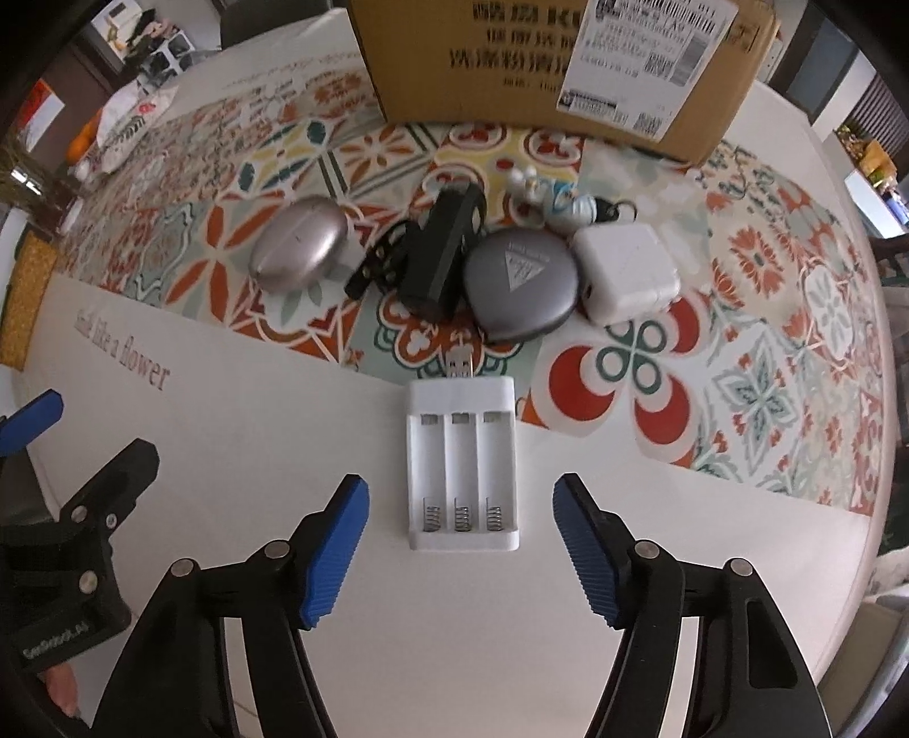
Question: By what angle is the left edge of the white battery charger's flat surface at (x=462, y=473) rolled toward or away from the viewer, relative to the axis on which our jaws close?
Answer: 7 deg away

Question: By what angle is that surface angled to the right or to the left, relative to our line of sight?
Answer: 6 deg left

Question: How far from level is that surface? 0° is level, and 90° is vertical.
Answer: 3 deg

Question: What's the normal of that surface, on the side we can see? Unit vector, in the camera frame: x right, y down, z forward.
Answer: (-0.13, -0.26, -0.96)

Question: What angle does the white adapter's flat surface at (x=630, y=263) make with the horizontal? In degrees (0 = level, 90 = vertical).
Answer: 1 deg

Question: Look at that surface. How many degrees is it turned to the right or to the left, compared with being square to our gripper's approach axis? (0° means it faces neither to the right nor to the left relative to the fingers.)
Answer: 5 deg left

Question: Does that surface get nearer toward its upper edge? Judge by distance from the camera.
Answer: no

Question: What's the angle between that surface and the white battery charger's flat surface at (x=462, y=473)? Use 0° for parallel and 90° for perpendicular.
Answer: 3 deg

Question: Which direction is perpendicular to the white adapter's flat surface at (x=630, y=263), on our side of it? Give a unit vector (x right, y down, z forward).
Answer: (-0.09, -0.25, -0.97)

